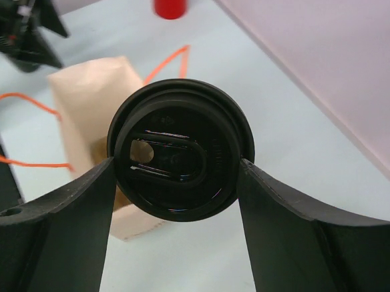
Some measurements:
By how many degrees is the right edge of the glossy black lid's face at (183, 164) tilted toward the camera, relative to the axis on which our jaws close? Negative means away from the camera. 5
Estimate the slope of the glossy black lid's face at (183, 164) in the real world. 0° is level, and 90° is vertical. 41 deg
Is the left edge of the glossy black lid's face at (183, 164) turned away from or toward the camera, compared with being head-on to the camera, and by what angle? away from the camera by 4 deg
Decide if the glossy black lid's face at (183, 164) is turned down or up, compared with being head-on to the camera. down
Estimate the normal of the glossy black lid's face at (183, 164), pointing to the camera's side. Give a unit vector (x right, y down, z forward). (-0.03, 0.31, -0.95)
